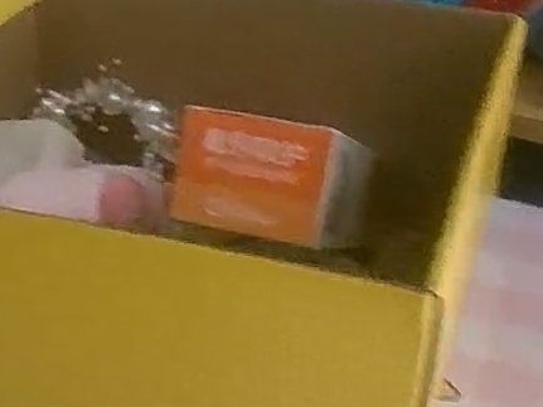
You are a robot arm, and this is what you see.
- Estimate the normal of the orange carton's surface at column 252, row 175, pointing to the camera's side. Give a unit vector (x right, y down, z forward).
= (-0.26, -0.03, -0.97)
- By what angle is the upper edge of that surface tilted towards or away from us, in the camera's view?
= 3 degrees away from us
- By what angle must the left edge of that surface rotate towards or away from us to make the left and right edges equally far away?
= turn it 16 degrees towards us
